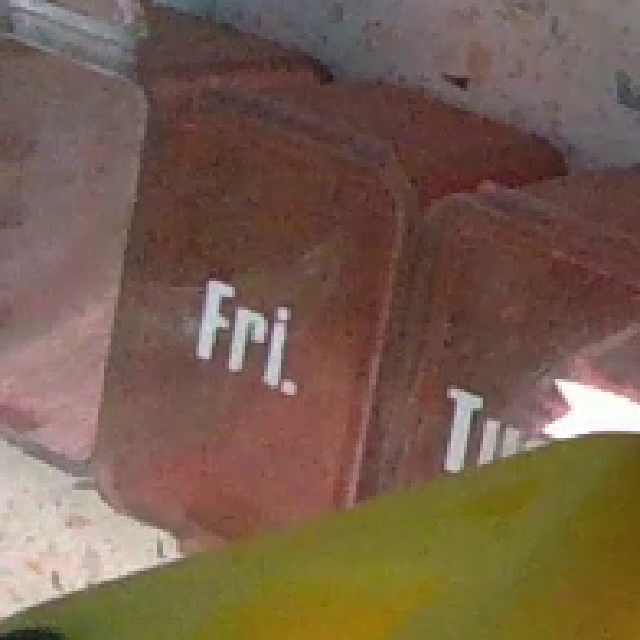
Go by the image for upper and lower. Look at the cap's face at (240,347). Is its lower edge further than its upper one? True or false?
true
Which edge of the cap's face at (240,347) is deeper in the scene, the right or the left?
the left edge
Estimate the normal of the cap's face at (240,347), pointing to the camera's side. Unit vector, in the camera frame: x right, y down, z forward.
[-0.72, 0.23, -0.65]
